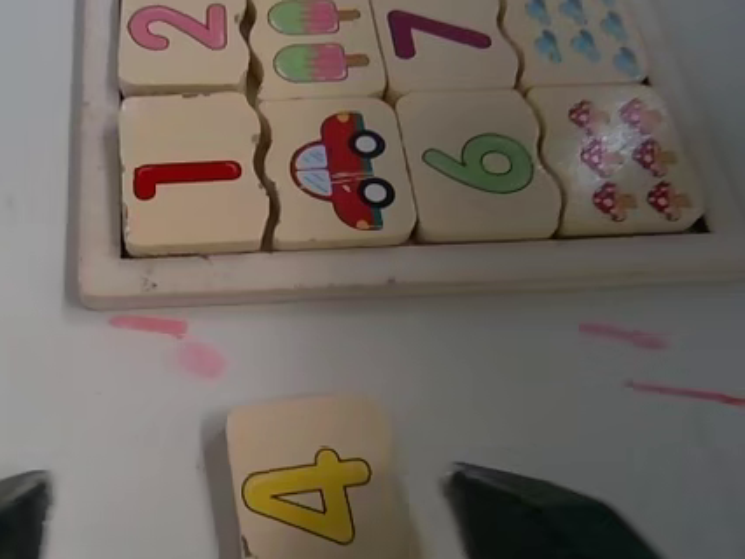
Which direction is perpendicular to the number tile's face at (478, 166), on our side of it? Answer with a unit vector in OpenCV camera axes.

[0.22, -0.54, -0.81]

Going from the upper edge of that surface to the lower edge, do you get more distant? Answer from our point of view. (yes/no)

no

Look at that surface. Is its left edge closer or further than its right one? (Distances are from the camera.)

closer

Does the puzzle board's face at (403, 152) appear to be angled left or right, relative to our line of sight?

right

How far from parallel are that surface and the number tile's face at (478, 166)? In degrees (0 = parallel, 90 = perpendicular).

1°

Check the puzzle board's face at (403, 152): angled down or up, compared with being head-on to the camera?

up

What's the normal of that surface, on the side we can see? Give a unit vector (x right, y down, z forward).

[0.21, -0.53, -0.82]

